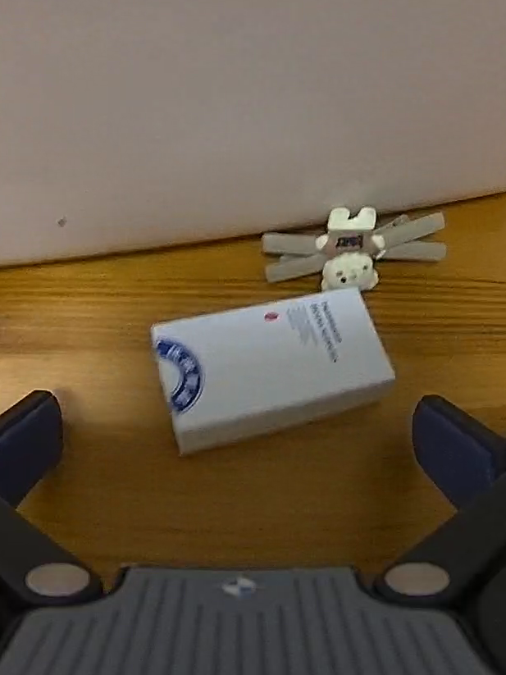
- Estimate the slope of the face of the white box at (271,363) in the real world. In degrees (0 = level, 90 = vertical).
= 1 degree
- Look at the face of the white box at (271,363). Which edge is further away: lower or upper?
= the upper edge
